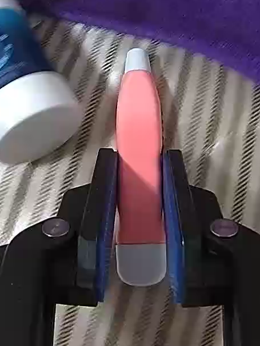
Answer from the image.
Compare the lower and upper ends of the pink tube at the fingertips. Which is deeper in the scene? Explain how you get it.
Ends: upper column 136, row 48; lower column 142, row 286
Axis, lower to upper (right, down, forward): x=-0.01, y=-0.96, z=0.29
Result: upper
